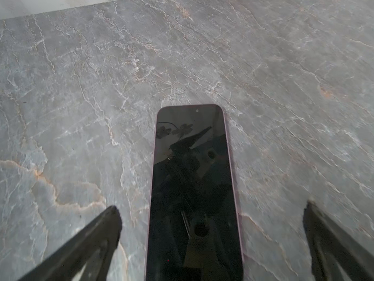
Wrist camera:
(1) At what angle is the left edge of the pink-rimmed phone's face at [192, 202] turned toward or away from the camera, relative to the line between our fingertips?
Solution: toward by 1°
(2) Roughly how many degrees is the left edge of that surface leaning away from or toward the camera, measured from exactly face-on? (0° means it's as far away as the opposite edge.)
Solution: away by 3°
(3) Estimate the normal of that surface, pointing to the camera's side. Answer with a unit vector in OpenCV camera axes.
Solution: [-0.08, -0.40, -0.91]
